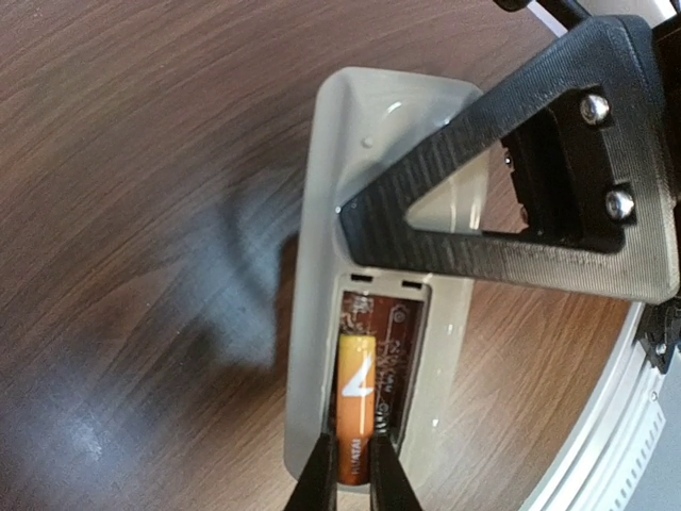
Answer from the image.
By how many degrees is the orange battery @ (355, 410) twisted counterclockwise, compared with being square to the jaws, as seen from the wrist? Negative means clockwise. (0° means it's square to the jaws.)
-1
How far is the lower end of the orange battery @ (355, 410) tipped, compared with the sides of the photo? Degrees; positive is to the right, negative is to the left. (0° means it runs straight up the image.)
-2
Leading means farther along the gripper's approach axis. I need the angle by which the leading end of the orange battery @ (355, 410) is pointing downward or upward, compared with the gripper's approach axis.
up by 59°
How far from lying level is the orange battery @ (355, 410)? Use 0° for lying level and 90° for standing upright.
6°
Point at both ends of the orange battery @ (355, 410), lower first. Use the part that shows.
(353, 485) and (357, 335)
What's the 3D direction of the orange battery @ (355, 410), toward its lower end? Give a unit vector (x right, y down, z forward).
[-0.03, 0.99, -0.15]
